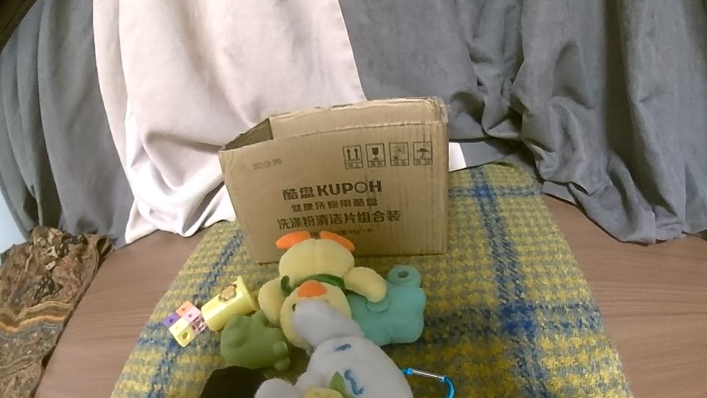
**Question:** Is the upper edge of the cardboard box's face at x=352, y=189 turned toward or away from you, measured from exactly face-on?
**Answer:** toward

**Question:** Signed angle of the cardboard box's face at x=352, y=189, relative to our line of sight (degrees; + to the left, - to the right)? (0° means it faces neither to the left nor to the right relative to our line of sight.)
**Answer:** 12

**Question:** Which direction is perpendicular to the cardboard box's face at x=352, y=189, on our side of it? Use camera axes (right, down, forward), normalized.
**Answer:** x=-0.17, y=0.46, z=-0.87

